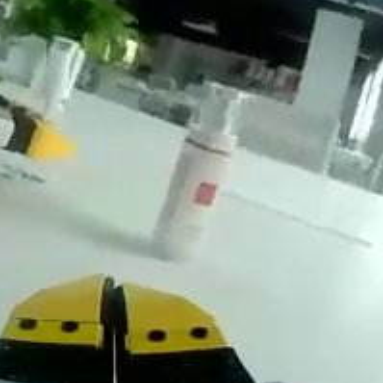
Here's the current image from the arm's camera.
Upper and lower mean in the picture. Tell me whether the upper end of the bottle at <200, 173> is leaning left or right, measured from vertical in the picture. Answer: Right
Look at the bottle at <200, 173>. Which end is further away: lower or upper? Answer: Lower
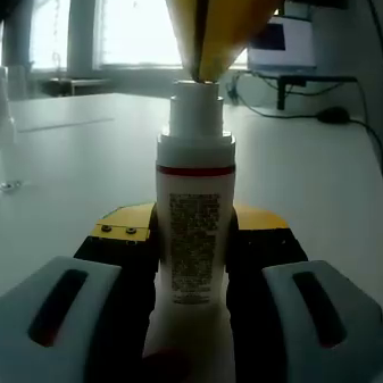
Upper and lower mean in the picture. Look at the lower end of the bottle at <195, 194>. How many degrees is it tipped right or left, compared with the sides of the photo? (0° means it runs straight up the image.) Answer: Left by 2 degrees
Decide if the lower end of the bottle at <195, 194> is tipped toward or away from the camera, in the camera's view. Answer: Away
